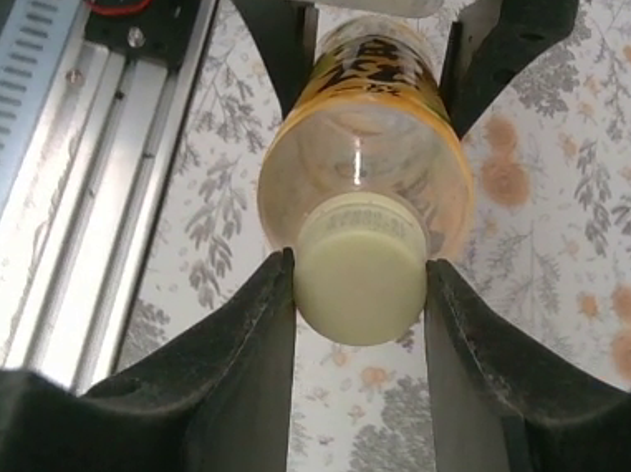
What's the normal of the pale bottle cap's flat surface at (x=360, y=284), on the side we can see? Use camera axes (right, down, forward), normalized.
[-0.09, 0.45, -0.89]
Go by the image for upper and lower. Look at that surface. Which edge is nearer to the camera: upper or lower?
the upper edge
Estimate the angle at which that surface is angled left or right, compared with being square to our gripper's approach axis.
0°
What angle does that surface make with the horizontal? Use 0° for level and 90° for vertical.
46°
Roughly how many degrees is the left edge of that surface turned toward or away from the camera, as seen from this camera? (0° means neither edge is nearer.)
2° away from the camera
